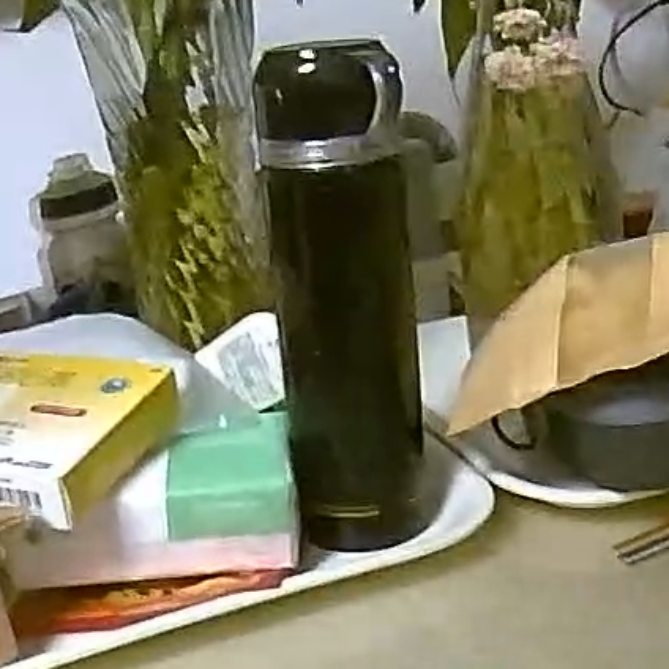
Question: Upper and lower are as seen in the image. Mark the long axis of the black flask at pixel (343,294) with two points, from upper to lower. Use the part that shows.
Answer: (316,42) and (370,549)

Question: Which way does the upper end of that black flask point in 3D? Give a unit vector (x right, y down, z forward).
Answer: [-0.11, -0.95, -0.29]

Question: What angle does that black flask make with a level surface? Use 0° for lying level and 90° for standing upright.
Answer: 88 degrees

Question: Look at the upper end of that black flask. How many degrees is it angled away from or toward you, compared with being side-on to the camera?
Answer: 15 degrees toward me

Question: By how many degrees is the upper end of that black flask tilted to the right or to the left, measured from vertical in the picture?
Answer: 6 degrees to the left

